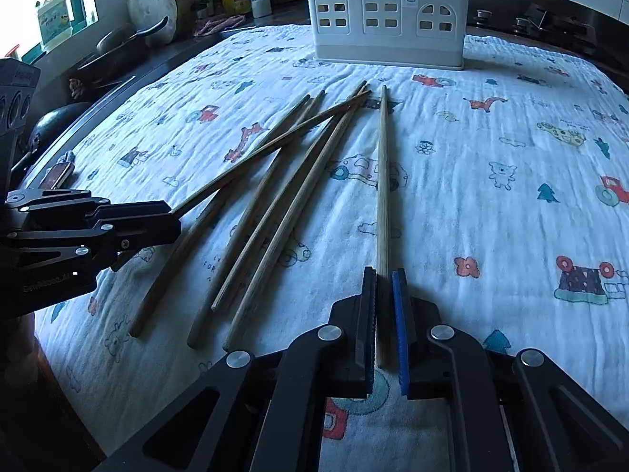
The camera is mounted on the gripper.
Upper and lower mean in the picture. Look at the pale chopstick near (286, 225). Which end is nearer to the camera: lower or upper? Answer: Lower
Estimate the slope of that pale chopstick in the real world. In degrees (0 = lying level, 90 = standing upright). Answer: 1°
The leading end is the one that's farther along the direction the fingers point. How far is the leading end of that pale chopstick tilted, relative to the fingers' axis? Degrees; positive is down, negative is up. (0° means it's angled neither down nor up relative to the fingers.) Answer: -32
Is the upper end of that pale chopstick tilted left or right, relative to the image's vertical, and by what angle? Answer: Right by 28°
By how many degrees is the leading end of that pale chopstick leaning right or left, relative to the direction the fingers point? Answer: Right by 15°
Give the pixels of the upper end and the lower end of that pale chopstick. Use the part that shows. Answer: (357, 104) and (226, 350)
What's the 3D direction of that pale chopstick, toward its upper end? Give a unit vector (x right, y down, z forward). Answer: x=0.36, y=-0.78, z=0.52
